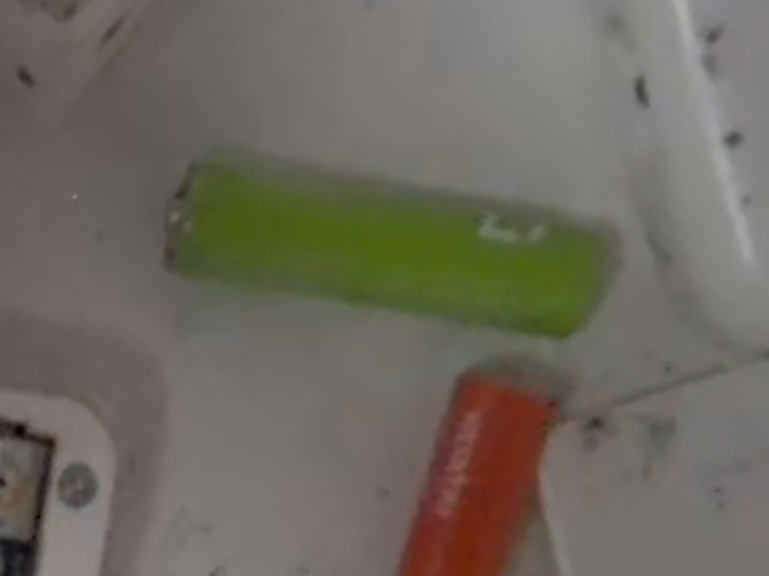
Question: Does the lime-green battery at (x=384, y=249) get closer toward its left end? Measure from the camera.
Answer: yep

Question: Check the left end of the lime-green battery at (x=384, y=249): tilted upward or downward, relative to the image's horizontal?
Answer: up

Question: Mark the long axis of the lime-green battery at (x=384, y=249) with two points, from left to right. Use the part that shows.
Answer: (x=172, y=207) and (x=607, y=293)

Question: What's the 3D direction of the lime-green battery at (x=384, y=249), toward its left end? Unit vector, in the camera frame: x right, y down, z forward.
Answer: [-0.95, -0.23, -0.23]

